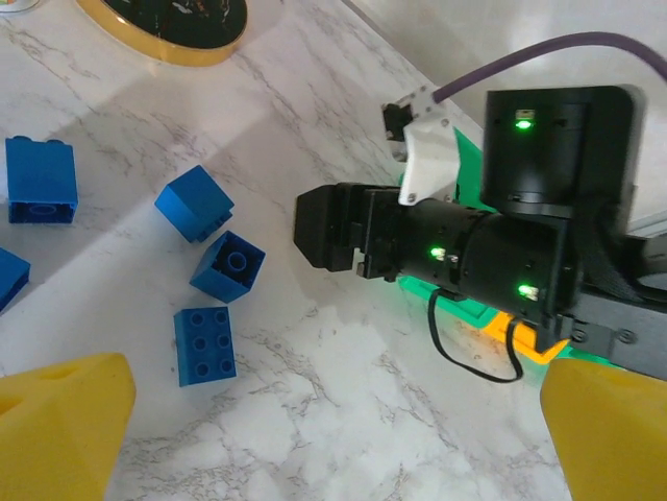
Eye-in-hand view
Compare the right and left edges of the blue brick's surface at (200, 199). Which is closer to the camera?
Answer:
the left edge
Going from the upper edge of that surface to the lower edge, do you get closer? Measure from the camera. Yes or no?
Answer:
yes
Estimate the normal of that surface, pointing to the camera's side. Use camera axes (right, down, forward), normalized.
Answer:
x=0.59, y=-0.32, z=-0.74
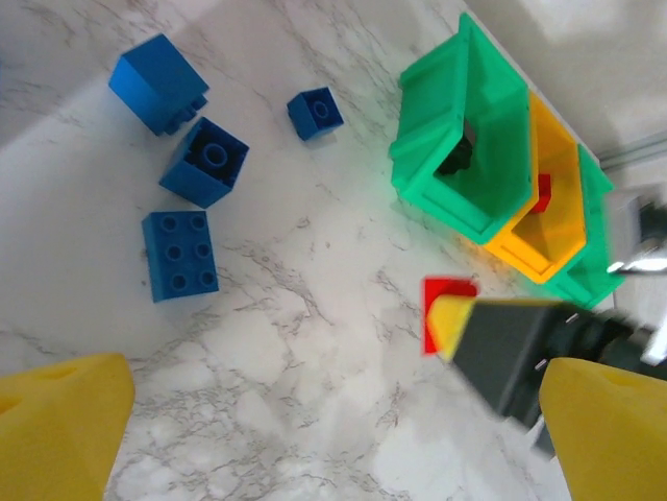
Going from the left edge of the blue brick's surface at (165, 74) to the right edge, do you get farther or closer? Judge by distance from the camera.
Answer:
farther
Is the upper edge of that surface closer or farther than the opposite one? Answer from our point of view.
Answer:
farther
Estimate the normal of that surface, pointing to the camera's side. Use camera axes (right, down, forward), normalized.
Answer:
x=0.63, y=-0.19, z=-0.76
